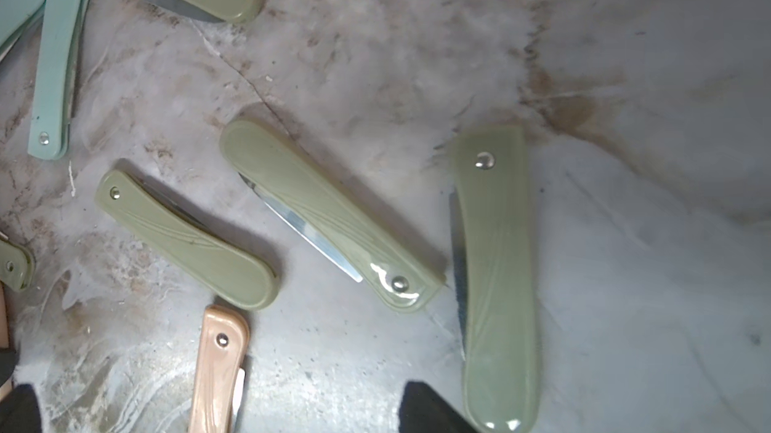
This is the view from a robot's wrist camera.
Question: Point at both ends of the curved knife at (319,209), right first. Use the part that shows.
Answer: (425,305) and (227,125)

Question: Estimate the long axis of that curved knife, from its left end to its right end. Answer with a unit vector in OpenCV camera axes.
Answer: (0.76, 0.65, 0.05)

